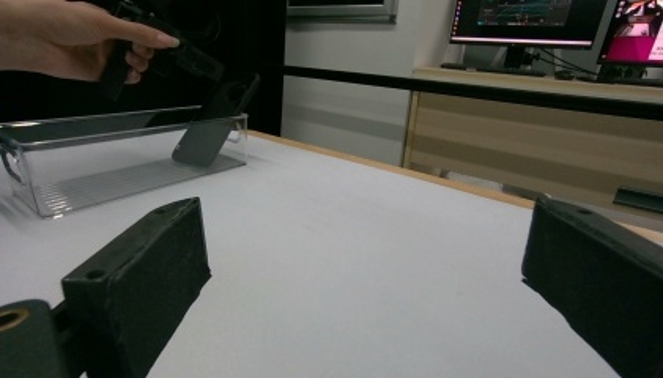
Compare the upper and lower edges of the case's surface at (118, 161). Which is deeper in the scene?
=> Lower.
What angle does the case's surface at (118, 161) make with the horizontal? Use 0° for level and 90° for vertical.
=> 86 degrees.
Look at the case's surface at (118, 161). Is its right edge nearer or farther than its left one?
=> Farther.
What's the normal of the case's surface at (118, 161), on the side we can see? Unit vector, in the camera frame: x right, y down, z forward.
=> (0.79, 0.33, -0.51)
